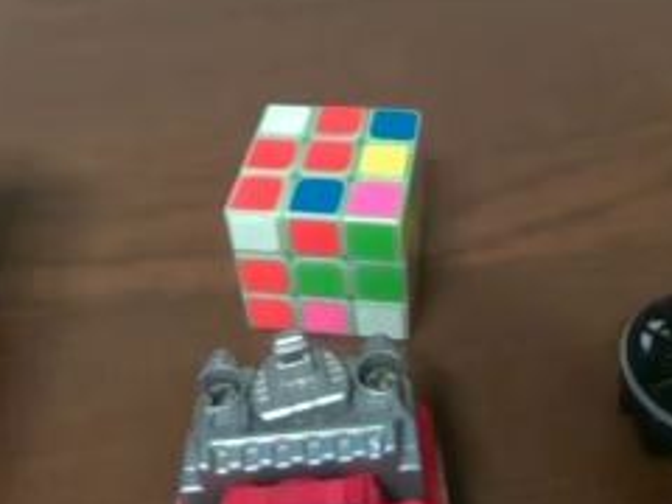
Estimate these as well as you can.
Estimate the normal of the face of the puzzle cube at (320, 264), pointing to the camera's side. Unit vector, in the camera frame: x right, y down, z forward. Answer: [-0.17, 0.73, -0.66]
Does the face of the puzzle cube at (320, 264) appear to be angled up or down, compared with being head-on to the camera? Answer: Down
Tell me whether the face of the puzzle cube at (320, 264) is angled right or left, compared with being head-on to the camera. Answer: Left
